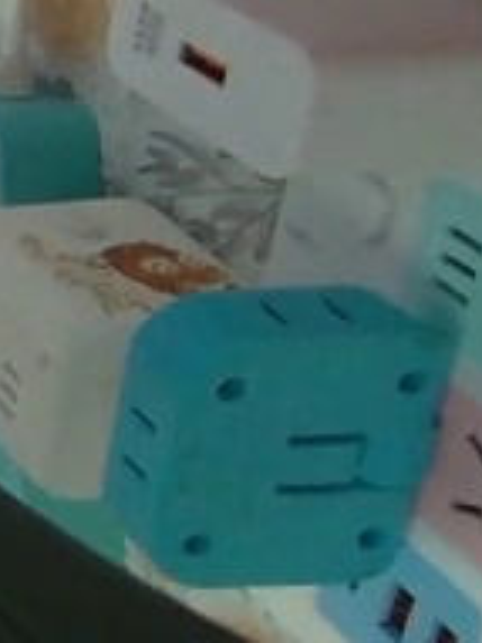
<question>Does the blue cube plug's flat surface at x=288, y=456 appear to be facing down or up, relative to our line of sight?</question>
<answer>down</answer>
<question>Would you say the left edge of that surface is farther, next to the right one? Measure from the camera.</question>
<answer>no</answer>
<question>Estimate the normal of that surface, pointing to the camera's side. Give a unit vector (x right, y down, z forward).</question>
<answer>[0.54, 0.54, -0.64]</answer>
